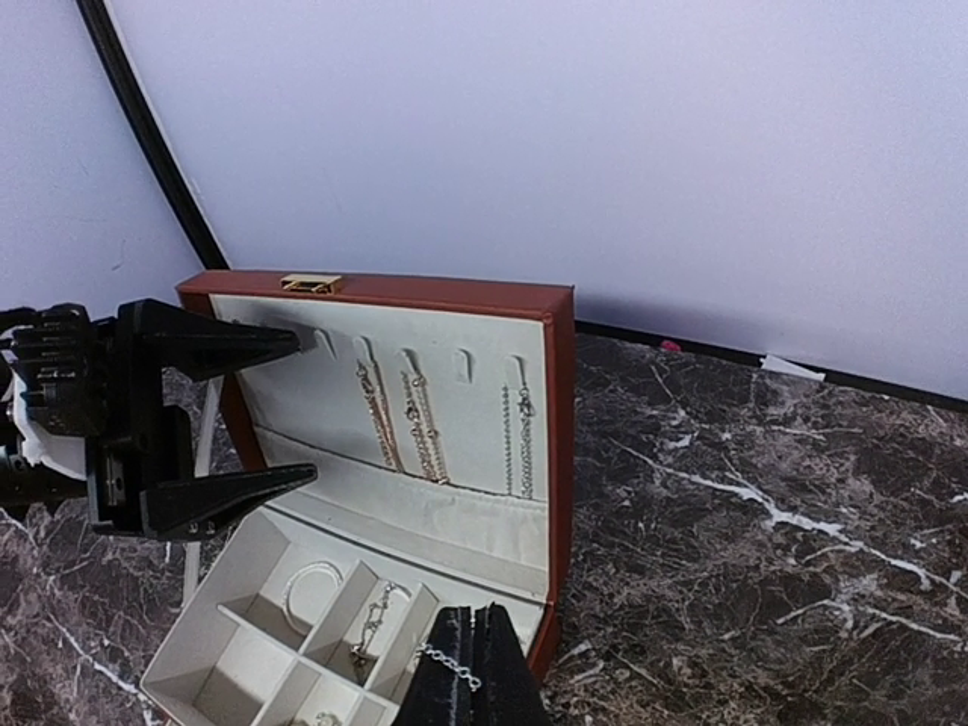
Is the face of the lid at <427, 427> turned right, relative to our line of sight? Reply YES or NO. NO
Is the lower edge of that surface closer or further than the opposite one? Further
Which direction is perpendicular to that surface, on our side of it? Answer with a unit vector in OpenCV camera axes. (-0.41, 0.47, -0.78)
